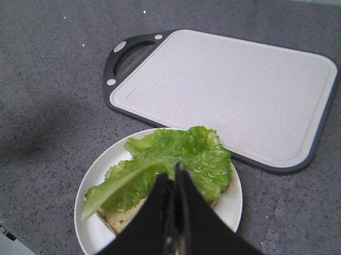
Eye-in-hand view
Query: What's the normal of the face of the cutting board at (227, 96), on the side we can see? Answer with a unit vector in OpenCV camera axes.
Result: x=-0.12, y=-0.64, z=-0.76
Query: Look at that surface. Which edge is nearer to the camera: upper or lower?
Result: the lower edge
